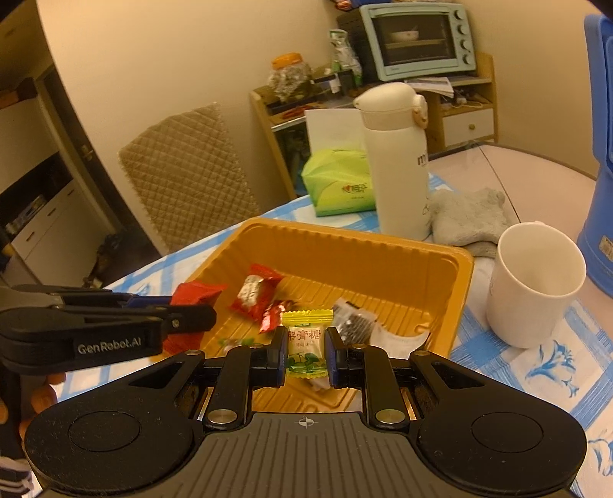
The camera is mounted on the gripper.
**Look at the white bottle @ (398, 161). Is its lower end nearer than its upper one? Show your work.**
Ends: lower (402, 240); upper (388, 82)
Axis, upper to lower (right, down, forward): x=0.23, y=0.74, z=0.63
Result: no

